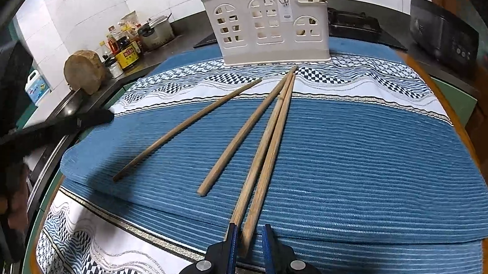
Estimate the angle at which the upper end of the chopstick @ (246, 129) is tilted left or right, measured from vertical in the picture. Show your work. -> Ends: upper (295, 66); lower (199, 195)
Result: 37 degrees right
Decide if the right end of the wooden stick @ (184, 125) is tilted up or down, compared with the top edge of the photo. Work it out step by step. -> Ends: right (261, 79); left (113, 180)
Result: Up
